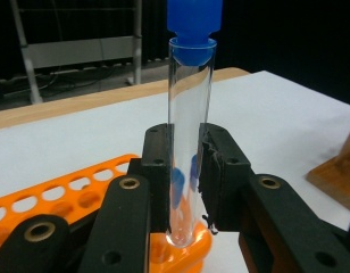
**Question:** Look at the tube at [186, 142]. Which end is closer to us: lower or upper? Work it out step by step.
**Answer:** Ends: upper [193, 38]; lower [180, 247]
Axis, lower to upper (right, down, forward): [0.03, -0.85, -0.53]
Result: Upper.

